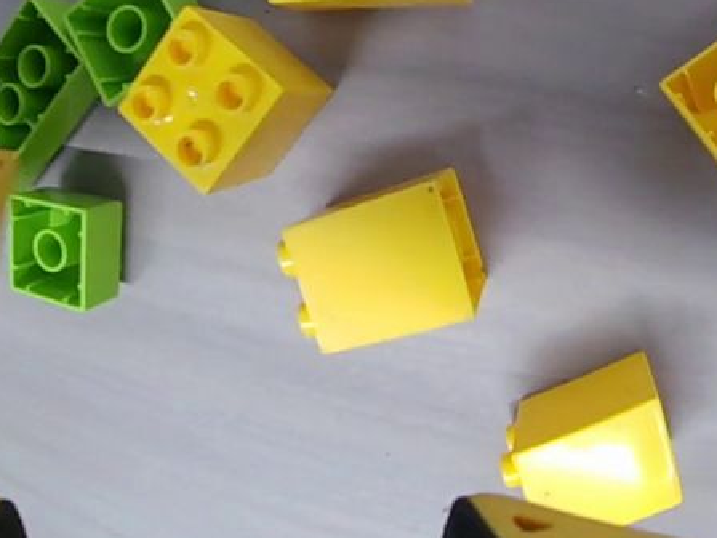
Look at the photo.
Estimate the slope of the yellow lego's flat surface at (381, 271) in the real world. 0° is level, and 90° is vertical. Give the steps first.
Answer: Normal (right, down, forward): (-0.25, 0.25, -0.94)
Up: (-0.27, 0.23, -0.93)
Result: 1°
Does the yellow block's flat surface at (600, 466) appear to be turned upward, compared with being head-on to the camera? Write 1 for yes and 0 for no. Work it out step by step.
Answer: Normal (right, down, forward): (-0.26, 0.22, -0.94)
Result: 0
